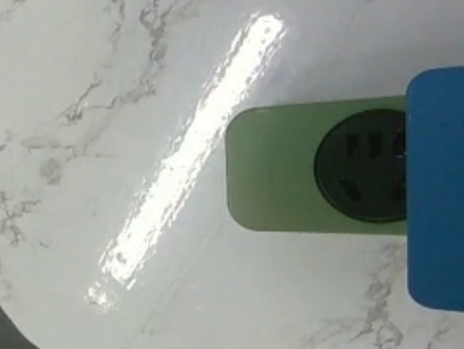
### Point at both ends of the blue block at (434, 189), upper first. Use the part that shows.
(435, 69) and (434, 309)

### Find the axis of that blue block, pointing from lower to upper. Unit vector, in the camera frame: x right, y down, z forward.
x=-0.03, y=-1.00, z=-0.07

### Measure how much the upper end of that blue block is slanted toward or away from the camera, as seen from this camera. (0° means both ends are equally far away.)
toward by 6 degrees

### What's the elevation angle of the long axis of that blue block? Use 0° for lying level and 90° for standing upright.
0 degrees

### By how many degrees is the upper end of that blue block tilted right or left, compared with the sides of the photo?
0 degrees

